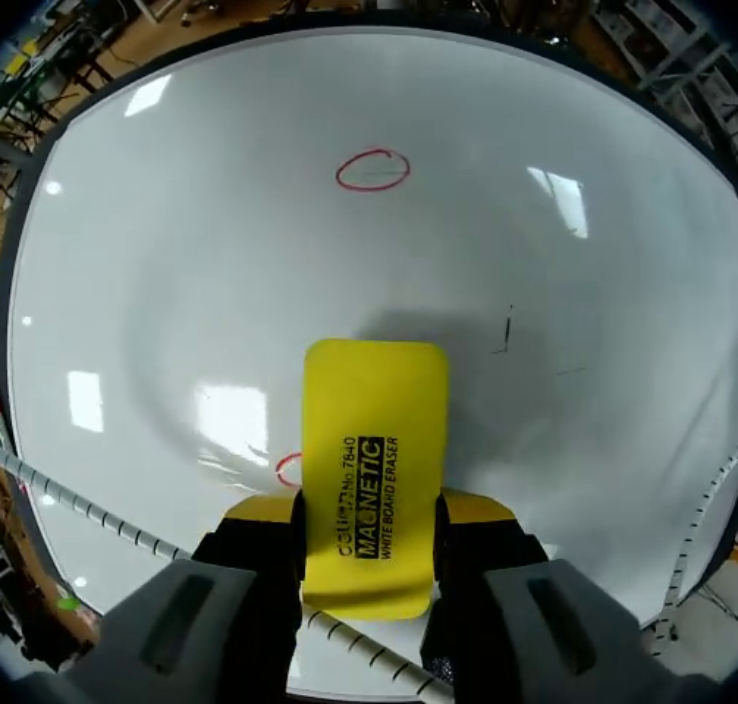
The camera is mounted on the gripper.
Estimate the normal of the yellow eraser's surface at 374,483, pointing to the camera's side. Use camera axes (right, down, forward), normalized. x=0.01, y=-0.12, z=-0.99
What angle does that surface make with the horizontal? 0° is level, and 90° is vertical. 8 degrees
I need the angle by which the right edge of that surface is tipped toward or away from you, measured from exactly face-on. 2 degrees away from me
